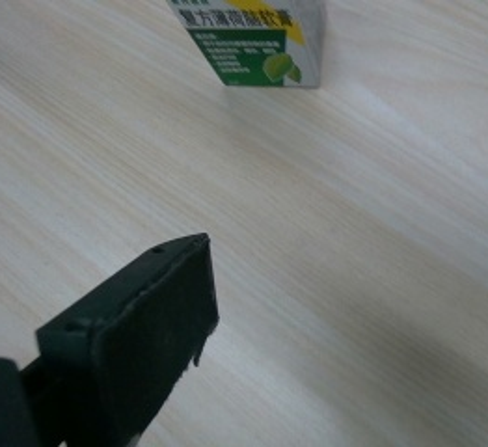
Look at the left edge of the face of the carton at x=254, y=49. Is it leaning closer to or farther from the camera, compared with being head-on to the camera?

farther

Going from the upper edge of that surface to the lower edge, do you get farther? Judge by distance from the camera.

yes

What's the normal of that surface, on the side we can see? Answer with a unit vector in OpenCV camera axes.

x=-0.12, y=0.94, z=-0.31

